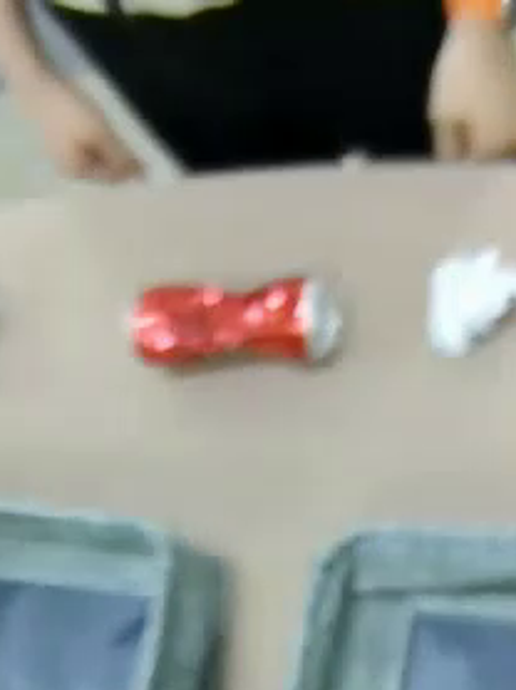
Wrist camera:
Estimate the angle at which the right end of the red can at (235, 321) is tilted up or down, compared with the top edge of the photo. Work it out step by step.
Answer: Ends: right (341, 320); left (130, 325)
Result: 1° up
